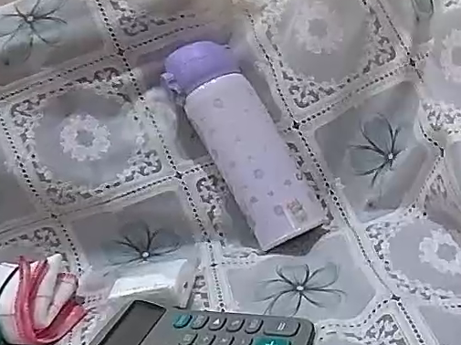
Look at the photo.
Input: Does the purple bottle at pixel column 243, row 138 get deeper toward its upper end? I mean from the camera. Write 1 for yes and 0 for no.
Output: 1
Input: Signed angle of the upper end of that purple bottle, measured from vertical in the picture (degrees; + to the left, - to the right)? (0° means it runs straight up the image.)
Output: 31
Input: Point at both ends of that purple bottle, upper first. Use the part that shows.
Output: column 183, row 45 and column 298, row 235
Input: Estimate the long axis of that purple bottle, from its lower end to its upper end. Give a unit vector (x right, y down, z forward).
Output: [-0.47, -0.86, 0.18]
